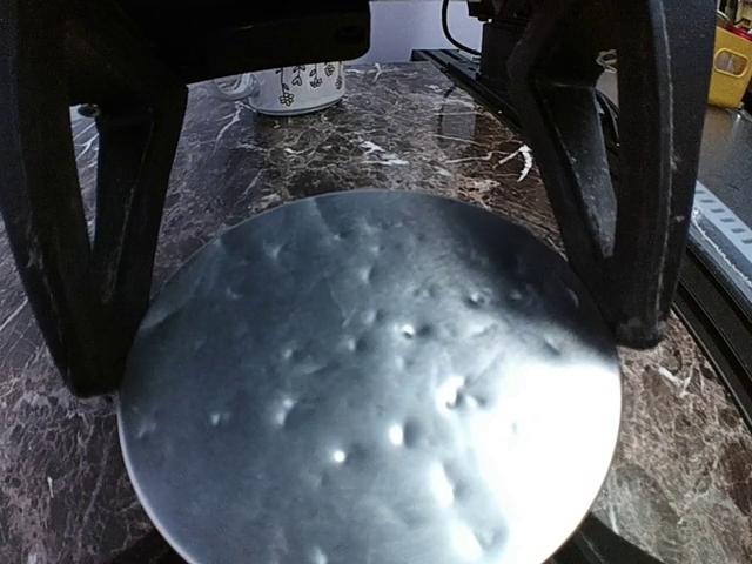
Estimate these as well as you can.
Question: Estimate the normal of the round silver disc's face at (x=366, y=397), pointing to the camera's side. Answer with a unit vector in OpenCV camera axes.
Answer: x=-0.03, y=-0.68, z=-0.73

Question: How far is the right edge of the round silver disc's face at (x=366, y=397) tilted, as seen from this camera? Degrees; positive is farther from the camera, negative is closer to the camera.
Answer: -3

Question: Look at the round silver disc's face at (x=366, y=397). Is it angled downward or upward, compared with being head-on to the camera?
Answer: Upward.

